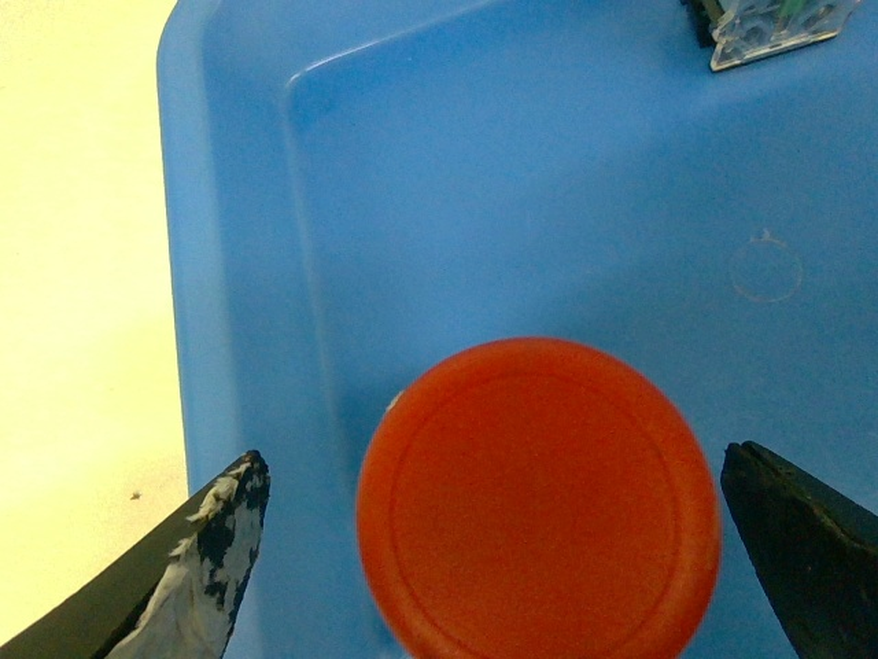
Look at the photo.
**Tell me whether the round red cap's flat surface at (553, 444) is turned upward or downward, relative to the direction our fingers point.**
Upward

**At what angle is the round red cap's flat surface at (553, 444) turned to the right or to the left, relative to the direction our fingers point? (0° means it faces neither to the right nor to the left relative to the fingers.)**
To the left by 8 deg

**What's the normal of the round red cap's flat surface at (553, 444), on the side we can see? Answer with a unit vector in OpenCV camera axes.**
(-0.14, -0.21, -0.97)

